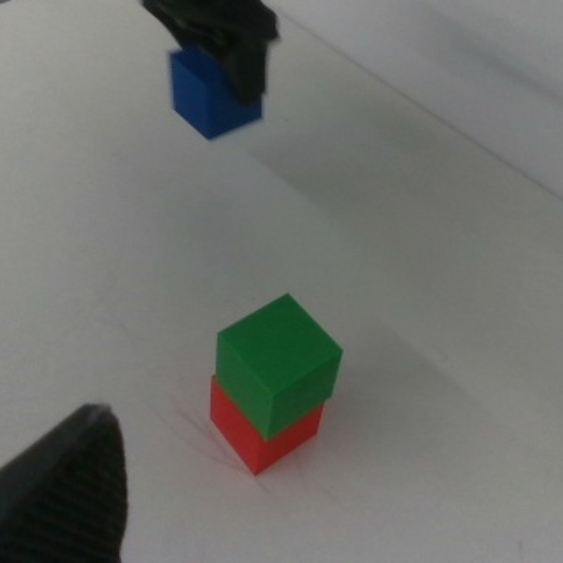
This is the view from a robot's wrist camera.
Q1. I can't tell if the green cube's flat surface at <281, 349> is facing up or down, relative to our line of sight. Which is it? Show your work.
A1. Normal (right, down, forward): [0.07, -0.57, -0.82]
Result: Up.

